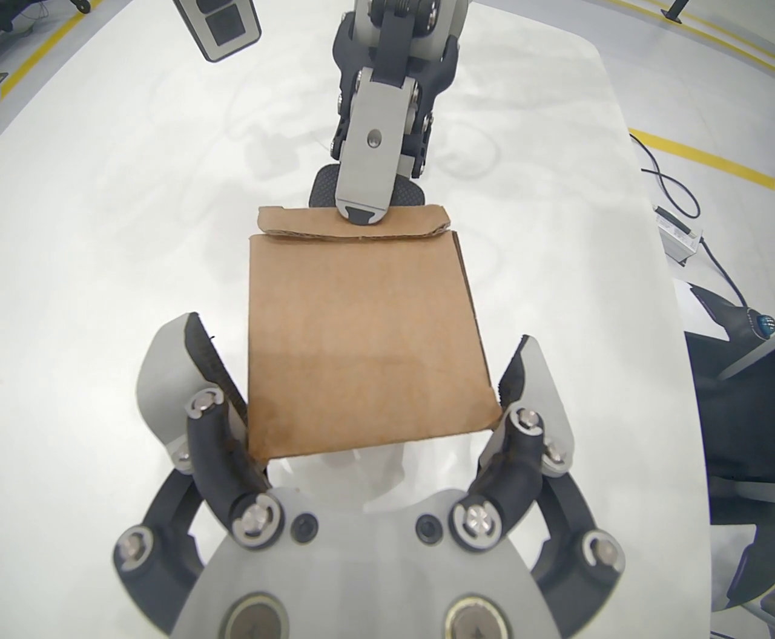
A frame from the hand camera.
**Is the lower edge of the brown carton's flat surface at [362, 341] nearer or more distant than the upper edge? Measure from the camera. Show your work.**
Normal (right, down, forward): (0.15, -0.41, -0.90)
Result: Nearer

